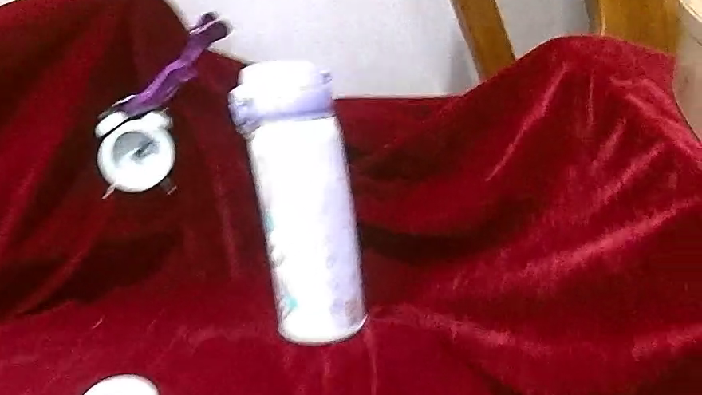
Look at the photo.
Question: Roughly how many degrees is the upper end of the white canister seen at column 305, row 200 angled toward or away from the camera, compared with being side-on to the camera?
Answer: 11° toward

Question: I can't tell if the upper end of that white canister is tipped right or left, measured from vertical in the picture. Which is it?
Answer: Left

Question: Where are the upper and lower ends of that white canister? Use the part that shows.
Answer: column 275, row 60 and column 324, row 343

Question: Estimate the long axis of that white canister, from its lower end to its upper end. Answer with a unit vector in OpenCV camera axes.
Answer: x=-0.12, y=-0.98, z=-0.18

